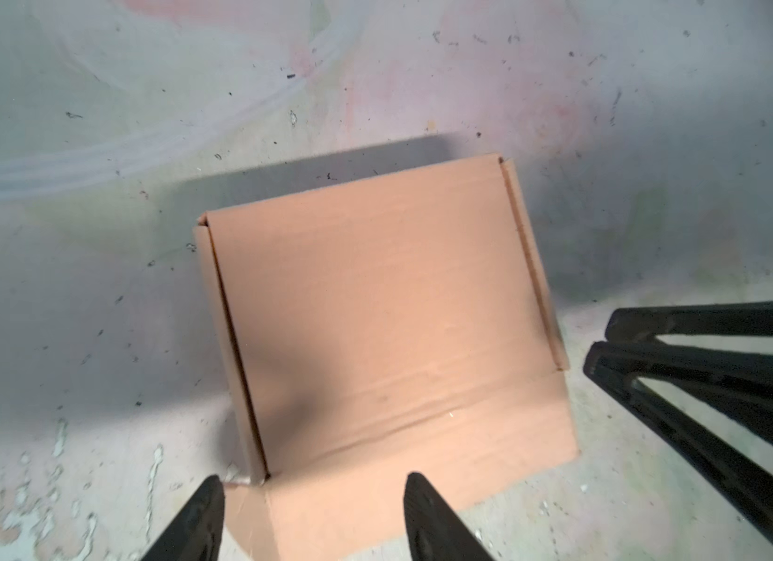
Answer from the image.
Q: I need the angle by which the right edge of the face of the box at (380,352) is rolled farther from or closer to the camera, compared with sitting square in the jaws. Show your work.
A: Normal (right, down, forward): x=0.38, y=-0.15, z=-0.91
Line between the fingertips: x=0.97, y=0.01, z=0.24
Result: Farther from the camera by 8°
